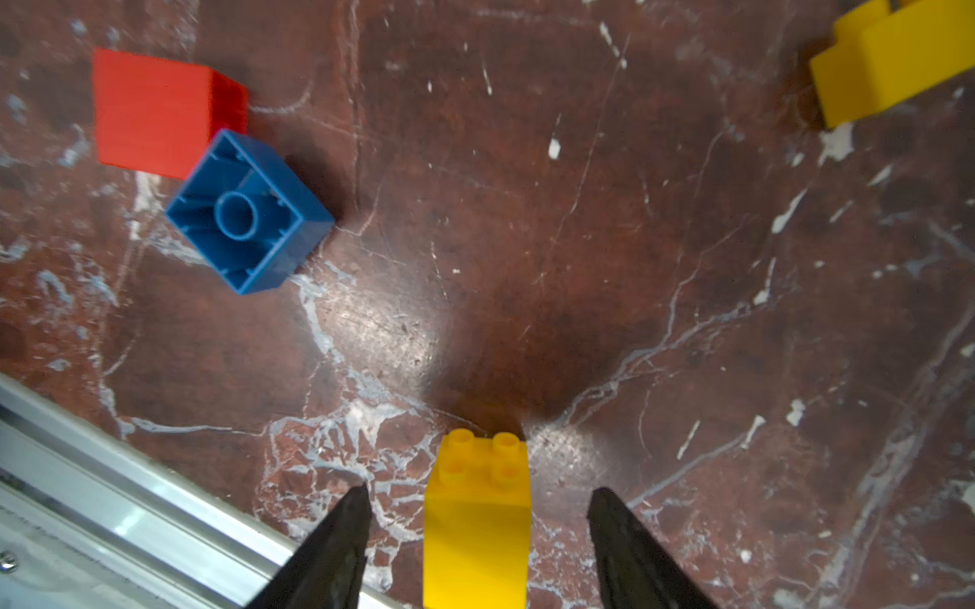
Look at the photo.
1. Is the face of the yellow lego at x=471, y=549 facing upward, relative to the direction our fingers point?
Yes.
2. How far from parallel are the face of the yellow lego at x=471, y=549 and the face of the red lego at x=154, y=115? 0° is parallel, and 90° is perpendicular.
1 deg.
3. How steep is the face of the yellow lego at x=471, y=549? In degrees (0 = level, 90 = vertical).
1 deg.
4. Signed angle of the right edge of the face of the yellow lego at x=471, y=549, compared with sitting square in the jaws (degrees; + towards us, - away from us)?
6
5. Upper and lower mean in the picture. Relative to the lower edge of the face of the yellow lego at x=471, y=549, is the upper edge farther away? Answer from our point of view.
No.
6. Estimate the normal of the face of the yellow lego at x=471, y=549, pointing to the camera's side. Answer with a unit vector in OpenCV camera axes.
x=-0.06, y=0.20, z=-0.98
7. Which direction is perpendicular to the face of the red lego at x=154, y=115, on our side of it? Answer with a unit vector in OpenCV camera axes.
x=-0.06, y=0.18, z=-0.98
